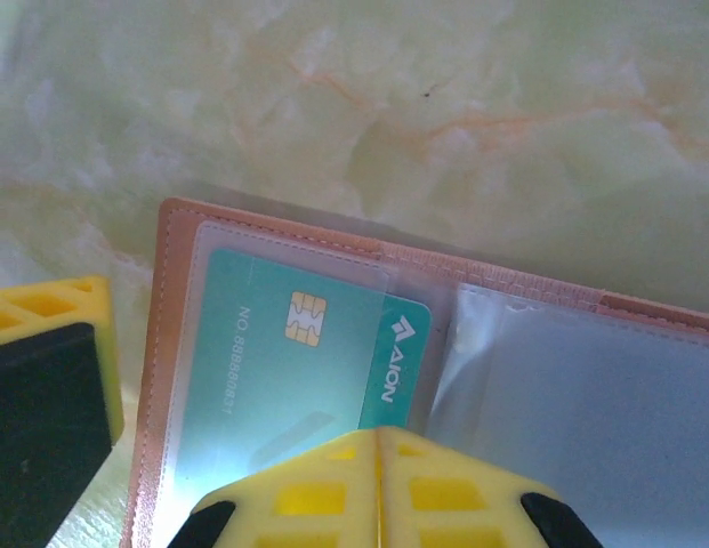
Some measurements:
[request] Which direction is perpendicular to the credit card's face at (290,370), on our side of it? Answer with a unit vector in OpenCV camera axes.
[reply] (-0.36, 0.07, -0.93)
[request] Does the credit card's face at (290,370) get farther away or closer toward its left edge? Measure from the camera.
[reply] farther away
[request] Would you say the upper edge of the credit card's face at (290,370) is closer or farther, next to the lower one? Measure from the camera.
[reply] closer
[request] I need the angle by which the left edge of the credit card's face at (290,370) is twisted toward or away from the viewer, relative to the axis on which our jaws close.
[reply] 19° away
